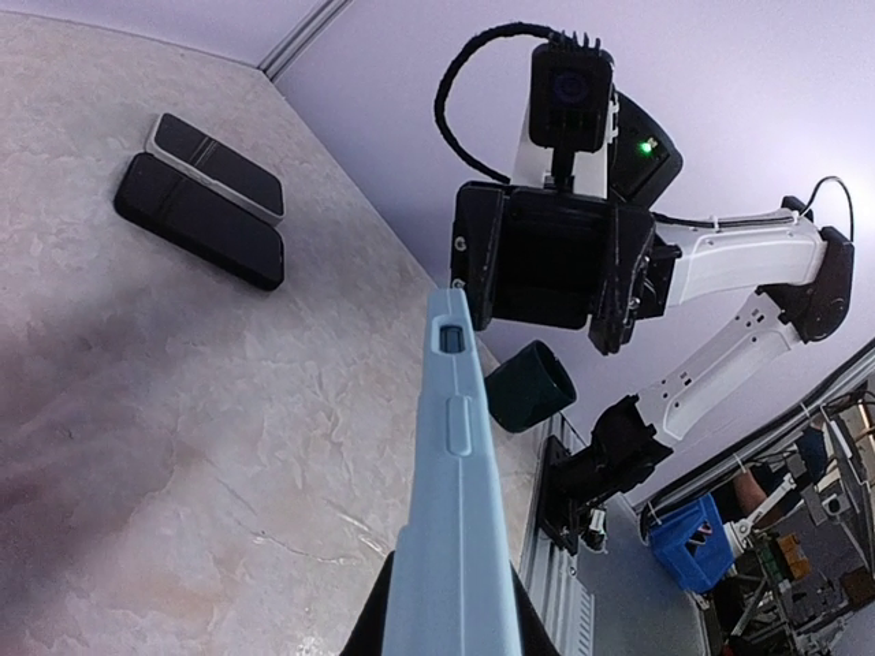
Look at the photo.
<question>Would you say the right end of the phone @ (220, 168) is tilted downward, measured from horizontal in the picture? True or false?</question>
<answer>true</answer>
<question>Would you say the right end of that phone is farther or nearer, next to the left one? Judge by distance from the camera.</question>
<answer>farther</answer>
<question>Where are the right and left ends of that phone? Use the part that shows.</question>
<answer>(288, 209) and (152, 128)</answer>
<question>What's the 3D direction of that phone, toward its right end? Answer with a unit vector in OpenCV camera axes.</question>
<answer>x=0.62, y=0.34, z=0.71</answer>
